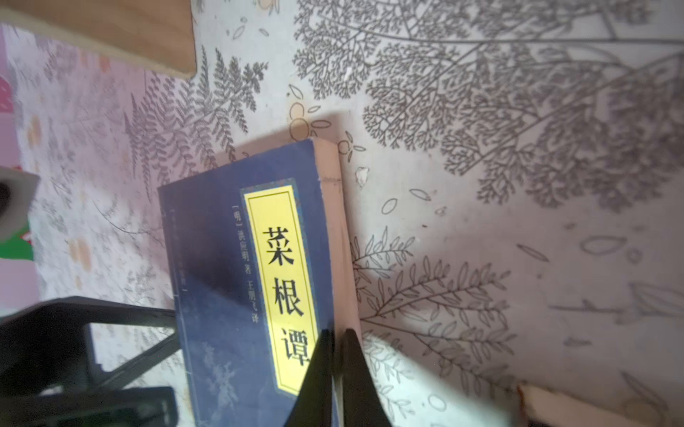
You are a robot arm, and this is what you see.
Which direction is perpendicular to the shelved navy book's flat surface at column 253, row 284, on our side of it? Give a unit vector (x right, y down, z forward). (-0.48, 0.11, -0.87)
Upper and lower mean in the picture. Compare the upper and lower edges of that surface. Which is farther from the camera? the lower edge
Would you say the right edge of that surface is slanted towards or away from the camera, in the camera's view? towards the camera
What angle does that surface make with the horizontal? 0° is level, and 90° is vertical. 1 degree
